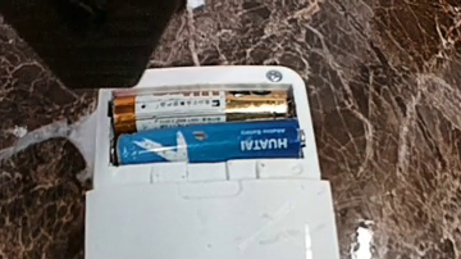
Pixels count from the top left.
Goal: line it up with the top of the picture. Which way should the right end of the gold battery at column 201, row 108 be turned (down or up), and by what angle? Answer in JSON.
{"turn": "down", "degrees": 4}
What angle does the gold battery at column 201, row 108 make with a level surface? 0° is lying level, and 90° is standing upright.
0 degrees.
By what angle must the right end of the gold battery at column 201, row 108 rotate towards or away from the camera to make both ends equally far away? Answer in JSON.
{"turn": "towards", "degrees": 3}
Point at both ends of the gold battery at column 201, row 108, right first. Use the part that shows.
column 291, row 105 and column 112, row 116
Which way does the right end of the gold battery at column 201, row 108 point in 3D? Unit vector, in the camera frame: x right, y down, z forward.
(0.99, -0.05, 0.11)
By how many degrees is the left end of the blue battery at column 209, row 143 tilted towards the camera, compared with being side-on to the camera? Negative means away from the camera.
1
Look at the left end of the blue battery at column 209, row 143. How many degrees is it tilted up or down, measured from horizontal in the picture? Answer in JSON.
{"direction": "down", "degrees": 5}
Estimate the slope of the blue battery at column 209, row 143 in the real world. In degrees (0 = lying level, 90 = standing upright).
2 degrees.
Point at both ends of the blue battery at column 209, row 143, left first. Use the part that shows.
column 116, row 153 and column 302, row 138
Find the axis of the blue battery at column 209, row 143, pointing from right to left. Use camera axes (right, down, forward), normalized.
(-1.00, 0.07, -0.07)
